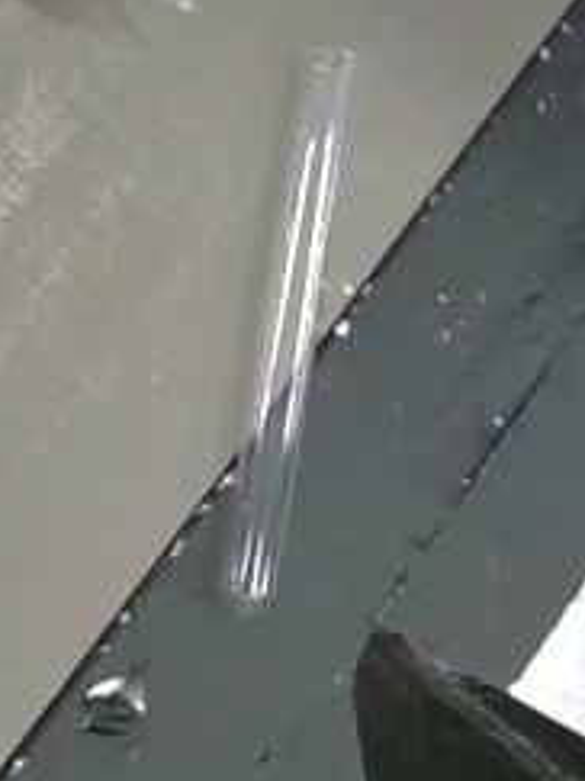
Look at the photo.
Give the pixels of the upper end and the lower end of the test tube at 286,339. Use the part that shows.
331,49 and 242,612

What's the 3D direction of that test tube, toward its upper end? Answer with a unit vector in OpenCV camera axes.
[0.14, -0.99, 0.08]

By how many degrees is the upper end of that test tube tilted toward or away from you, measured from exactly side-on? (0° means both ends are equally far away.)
Away from me by 7 degrees.

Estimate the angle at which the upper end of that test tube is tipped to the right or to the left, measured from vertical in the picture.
To the right by 9 degrees.

